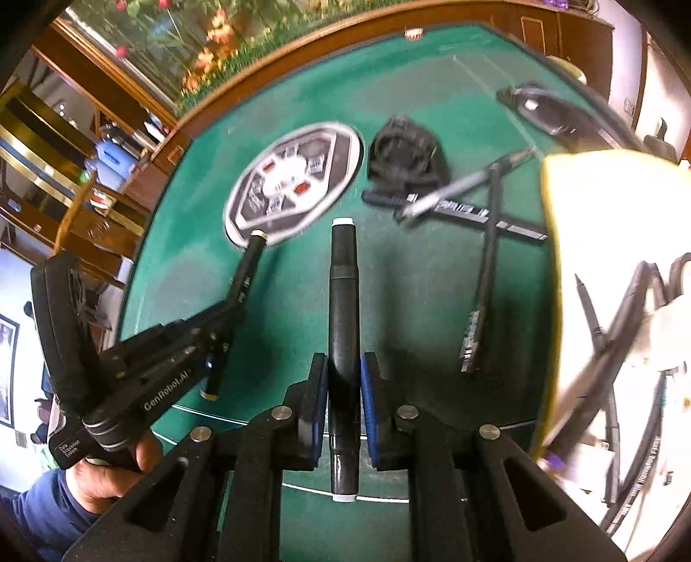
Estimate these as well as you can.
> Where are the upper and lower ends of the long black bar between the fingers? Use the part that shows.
<343, 218> and <344, 501>
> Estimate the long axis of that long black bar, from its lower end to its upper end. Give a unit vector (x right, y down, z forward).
[-0.01, -0.94, 0.33]
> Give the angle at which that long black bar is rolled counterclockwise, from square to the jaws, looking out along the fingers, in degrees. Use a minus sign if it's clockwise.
0
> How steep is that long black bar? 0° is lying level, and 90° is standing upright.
5 degrees.
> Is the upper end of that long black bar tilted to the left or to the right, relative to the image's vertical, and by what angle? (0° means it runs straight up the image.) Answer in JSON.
{"direction": "none", "degrees": 0}
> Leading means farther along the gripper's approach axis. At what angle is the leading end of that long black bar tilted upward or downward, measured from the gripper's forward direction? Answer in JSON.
{"direction": "up", "degrees": 58}
